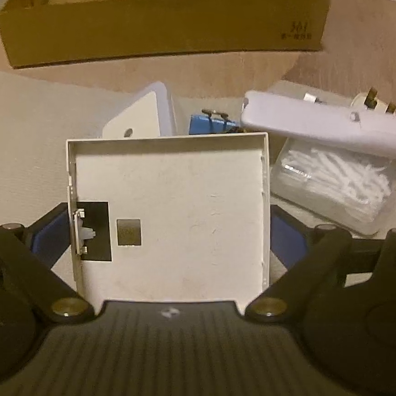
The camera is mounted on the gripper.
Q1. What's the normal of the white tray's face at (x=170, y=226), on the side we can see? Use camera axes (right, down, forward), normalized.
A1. [0.04, 0.01, -1.00]

